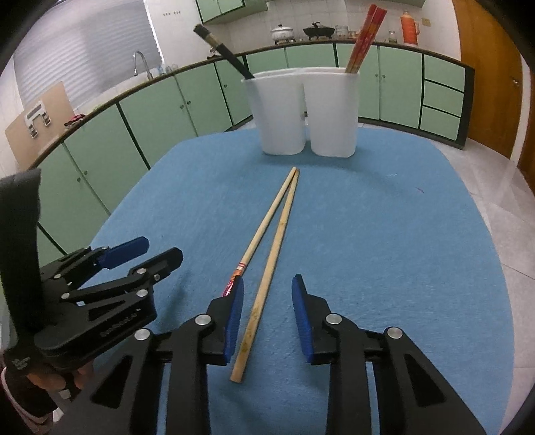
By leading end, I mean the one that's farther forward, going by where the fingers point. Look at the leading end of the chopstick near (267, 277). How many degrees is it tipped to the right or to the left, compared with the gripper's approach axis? 18° to the right.
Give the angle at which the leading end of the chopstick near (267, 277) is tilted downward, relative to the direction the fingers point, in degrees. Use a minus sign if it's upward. -35
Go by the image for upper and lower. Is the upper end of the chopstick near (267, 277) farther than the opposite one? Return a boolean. True
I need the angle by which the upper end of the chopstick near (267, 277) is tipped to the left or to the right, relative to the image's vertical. 17° to the right.
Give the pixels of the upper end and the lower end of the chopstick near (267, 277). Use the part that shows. (297, 169) and (234, 382)
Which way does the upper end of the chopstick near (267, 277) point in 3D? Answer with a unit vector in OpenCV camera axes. x=0.26, y=-0.71, z=0.65
